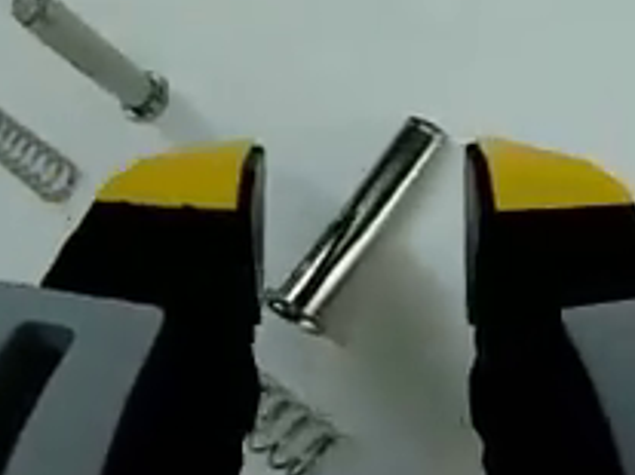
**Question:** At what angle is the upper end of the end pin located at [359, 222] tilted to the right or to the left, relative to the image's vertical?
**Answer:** Right by 37°.

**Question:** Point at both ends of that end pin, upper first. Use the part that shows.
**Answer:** [432, 122] and [282, 318]

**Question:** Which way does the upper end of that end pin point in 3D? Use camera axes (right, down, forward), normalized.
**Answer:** (0.60, -0.80, -0.03)

